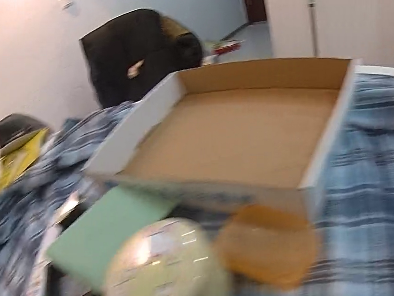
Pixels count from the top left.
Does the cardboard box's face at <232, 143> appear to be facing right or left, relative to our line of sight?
left

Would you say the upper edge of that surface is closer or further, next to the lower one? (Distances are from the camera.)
further

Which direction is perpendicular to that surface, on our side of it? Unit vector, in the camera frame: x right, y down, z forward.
[-0.39, -0.74, -0.55]

